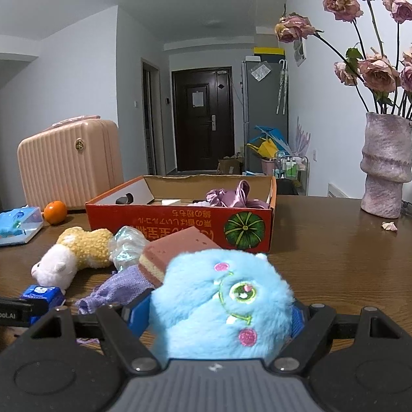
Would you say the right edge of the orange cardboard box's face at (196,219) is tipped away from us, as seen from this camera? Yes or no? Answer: no
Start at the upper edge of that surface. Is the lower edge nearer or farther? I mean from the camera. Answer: farther
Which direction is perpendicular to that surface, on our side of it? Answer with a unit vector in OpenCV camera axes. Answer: [-0.26, 0.36, -0.90]
